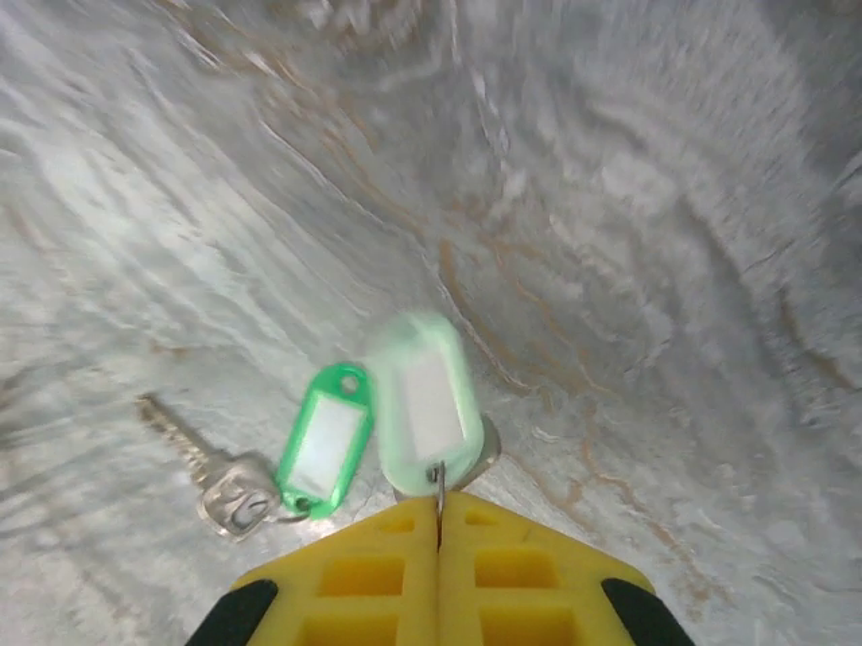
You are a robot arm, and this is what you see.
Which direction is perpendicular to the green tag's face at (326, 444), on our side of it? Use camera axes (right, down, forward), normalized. x=-0.03, y=0.01, z=-1.00
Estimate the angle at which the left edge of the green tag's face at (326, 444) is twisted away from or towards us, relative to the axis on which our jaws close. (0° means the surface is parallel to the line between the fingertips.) away by 1°
